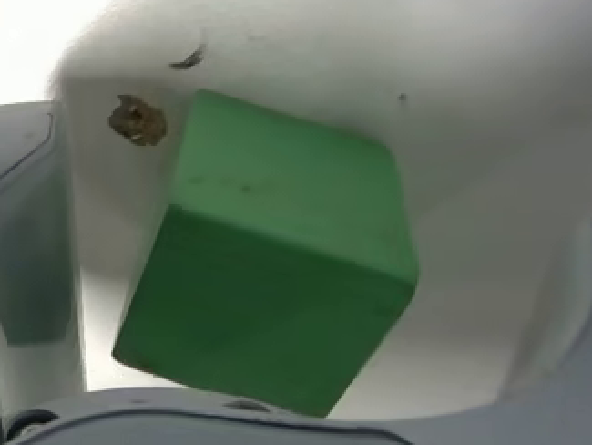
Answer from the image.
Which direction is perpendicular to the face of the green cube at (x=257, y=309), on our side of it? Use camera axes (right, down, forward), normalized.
x=0.04, y=0.52, z=-0.85
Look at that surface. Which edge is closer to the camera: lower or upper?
The upper edge.
